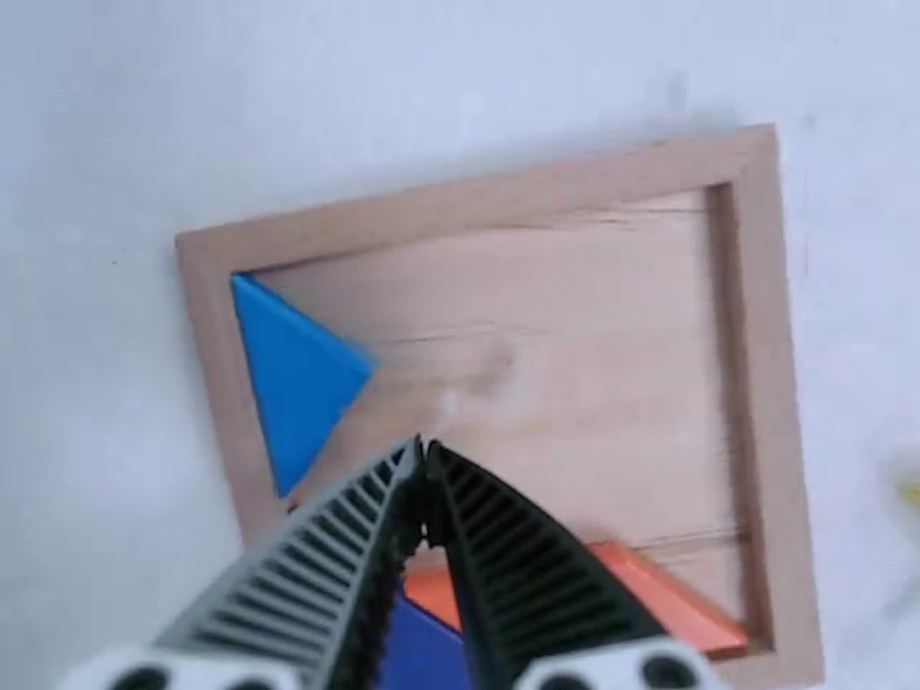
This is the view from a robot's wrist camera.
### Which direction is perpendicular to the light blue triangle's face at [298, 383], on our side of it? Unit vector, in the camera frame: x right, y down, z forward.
x=-0.08, y=0.18, z=-0.98

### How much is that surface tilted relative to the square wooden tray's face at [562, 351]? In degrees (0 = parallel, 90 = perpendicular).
4 deg

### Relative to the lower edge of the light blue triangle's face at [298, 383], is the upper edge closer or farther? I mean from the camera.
Closer

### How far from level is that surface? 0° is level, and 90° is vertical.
4 deg

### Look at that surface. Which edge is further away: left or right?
Left

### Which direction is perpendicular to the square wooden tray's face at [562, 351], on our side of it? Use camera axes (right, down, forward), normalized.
x=-0.01, y=0.14, z=-0.99

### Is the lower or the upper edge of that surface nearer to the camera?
Upper

